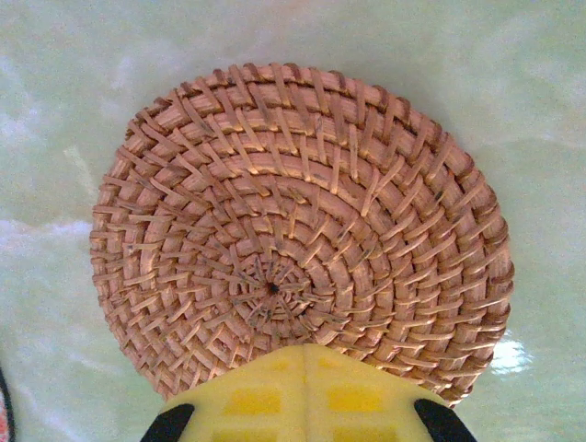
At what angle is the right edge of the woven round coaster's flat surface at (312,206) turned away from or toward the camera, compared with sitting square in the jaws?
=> 8 deg toward the camera
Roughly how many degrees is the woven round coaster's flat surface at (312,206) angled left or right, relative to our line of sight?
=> 7 deg left
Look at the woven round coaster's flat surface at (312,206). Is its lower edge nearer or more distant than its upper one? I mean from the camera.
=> More distant
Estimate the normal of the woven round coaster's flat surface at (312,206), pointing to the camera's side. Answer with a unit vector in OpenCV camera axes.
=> x=-0.16, y=0.26, z=-0.95
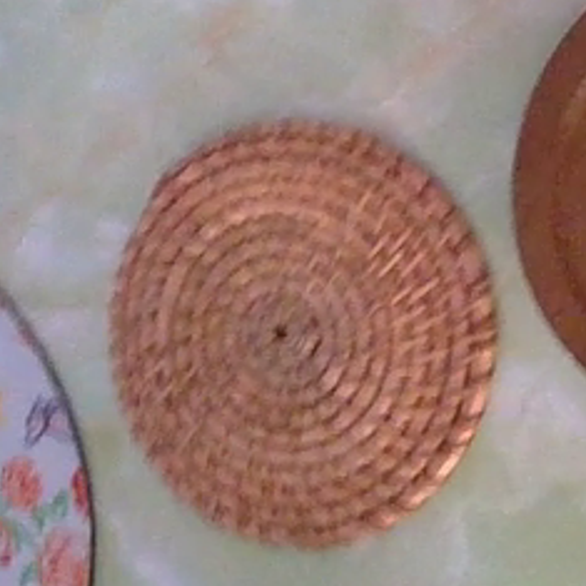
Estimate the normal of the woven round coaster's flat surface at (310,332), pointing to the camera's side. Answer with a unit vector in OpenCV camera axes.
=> x=-0.49, y=0.01, z=-0.87
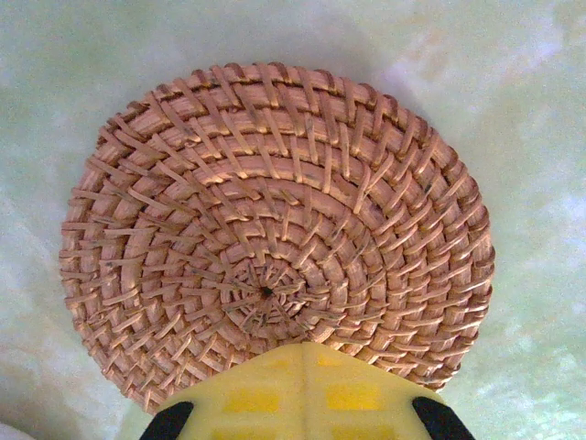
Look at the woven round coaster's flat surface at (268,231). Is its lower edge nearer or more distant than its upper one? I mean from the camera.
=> More distant
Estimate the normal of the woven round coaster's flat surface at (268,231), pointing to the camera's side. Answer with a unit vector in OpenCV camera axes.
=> x=-0.04, y=0.30, z=-0.95
